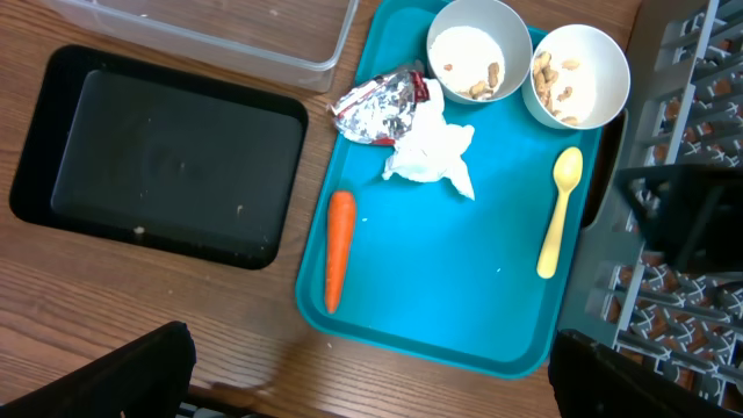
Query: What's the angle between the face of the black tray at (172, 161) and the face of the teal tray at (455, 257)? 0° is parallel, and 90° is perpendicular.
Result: 0°
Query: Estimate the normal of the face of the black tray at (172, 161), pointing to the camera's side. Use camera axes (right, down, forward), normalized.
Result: (0.09, -0.04, -1.00)
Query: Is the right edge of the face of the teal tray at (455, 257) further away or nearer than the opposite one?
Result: further away
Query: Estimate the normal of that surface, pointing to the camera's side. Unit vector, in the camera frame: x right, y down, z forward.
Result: (0.08, -0.05, -1.00)
